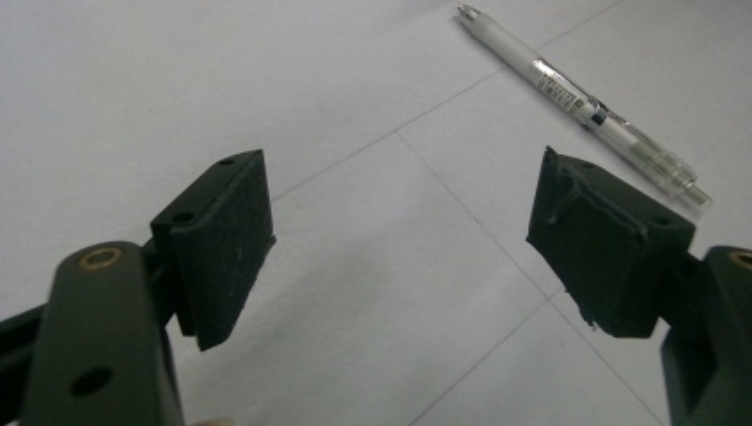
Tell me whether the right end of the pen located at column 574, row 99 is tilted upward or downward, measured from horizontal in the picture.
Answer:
Down.
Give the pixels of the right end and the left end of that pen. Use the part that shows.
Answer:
column 709, row 203 and column 455, row 8
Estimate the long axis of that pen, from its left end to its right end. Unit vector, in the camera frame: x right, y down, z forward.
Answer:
[0.67, 0.70, -0.26]
